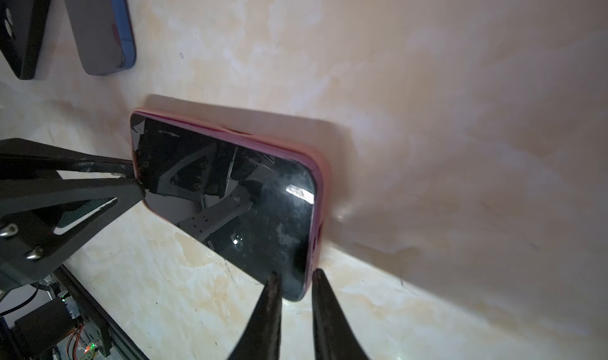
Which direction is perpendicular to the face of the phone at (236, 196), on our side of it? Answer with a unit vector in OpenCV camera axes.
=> (-0.44, 0.31, -0.84)
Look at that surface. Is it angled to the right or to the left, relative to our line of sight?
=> left
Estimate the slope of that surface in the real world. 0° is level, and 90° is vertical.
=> 1°
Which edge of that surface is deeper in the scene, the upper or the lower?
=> lower
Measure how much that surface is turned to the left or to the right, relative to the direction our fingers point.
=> 29° left
